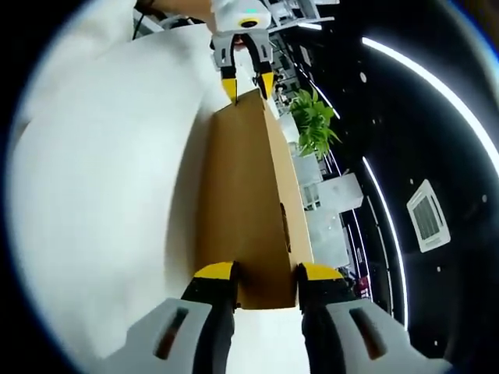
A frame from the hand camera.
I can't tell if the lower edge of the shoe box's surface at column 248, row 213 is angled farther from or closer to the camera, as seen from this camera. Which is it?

Closer

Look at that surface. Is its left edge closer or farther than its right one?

Farther

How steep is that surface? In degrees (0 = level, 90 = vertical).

88°

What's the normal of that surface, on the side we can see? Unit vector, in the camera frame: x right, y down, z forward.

(-0.50, -0.45, -0.74)

